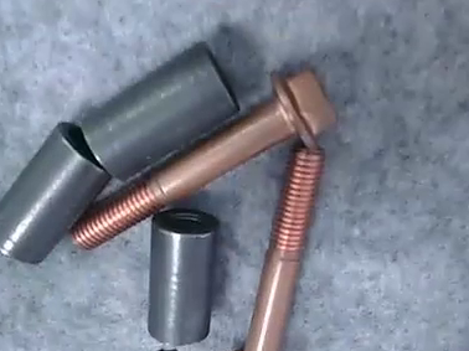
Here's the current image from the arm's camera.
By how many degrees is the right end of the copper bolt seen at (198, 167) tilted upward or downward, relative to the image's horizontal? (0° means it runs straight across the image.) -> up by 30°
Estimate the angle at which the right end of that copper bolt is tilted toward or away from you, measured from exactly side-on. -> toward by 18°
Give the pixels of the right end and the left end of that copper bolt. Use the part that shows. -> (326, 93) and (73, 238)
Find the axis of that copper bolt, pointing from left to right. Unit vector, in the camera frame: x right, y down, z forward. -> [0.85, -0.46, -0.24]
